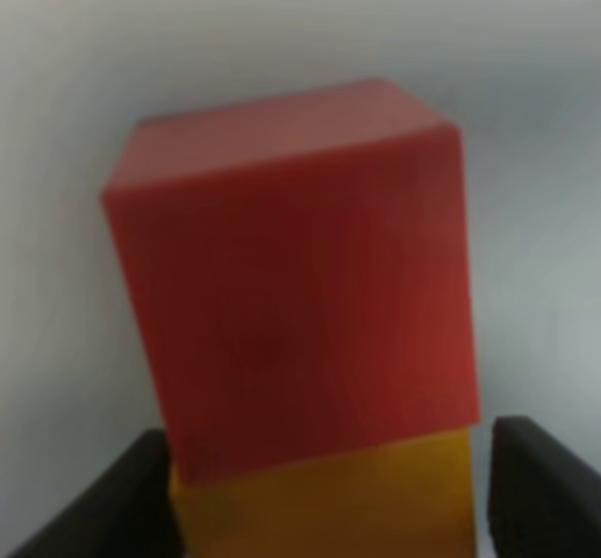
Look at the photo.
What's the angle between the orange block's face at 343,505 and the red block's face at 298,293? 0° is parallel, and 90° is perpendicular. 2 deg
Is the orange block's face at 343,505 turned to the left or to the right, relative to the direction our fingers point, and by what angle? Right by 6 deg
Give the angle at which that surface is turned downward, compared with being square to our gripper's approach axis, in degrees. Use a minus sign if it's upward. 3
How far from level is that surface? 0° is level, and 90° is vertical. 2 deg
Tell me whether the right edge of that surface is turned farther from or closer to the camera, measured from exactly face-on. Farther
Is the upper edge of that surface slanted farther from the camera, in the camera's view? No
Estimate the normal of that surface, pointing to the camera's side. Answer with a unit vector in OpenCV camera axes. (0.11, 0.42, -0.90)
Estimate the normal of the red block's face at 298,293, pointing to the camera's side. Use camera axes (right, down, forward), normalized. (0.12, 0.40, -0.91)
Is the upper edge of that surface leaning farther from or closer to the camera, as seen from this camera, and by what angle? Closer by 25 deg
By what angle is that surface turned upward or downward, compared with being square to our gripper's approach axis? Down by 2 deg
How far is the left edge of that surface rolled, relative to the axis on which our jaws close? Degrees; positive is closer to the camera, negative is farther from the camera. 7
